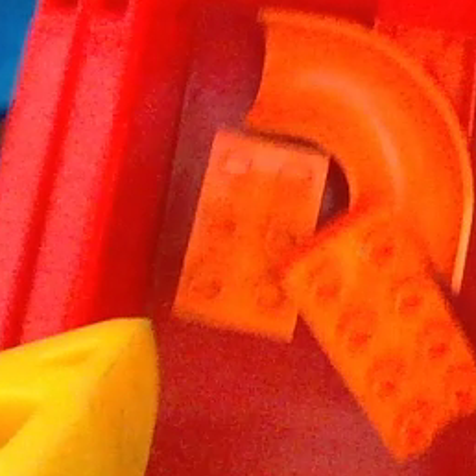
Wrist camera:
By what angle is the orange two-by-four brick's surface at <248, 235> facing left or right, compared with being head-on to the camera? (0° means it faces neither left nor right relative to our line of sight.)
5° left
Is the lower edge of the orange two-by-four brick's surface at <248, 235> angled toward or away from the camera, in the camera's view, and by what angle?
3° away
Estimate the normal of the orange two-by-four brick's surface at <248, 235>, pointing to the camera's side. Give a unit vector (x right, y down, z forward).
x=-0.09, y=0.05, z=-0.99
